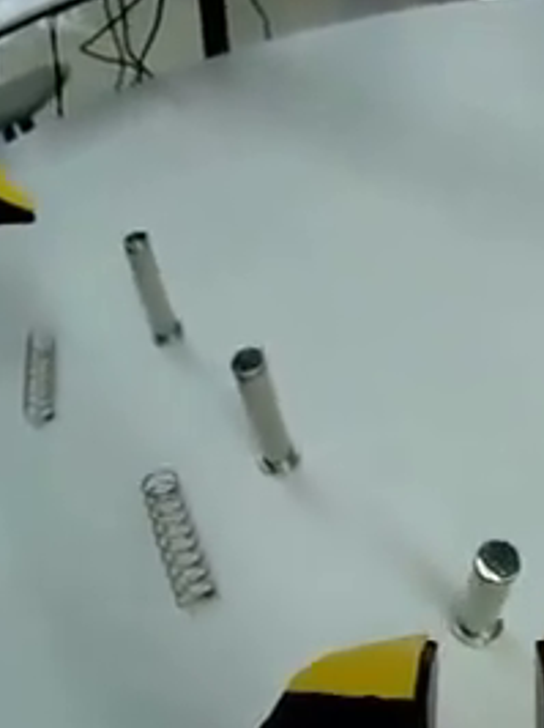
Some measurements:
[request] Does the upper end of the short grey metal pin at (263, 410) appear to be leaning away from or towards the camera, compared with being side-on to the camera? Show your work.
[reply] Ends: upper (243, 349); lower (284, 472)
Axis, lower to upper (right, down, forward): [-0.19, -0.67, -0.72]
Result: towards
